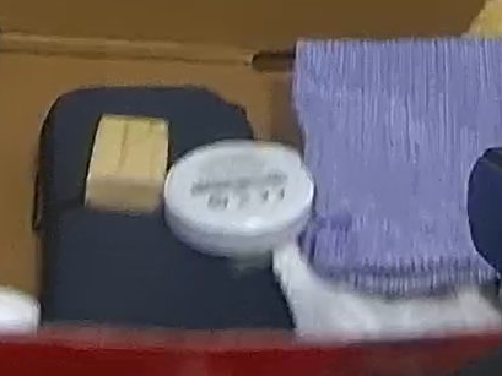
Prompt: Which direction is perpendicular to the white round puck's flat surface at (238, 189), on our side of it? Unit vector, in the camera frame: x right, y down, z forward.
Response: [0.05, -0.76, -0.65]

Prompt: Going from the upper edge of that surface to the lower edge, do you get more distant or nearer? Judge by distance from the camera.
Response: Nearer

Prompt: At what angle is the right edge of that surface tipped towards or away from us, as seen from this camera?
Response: 4 deg away from us

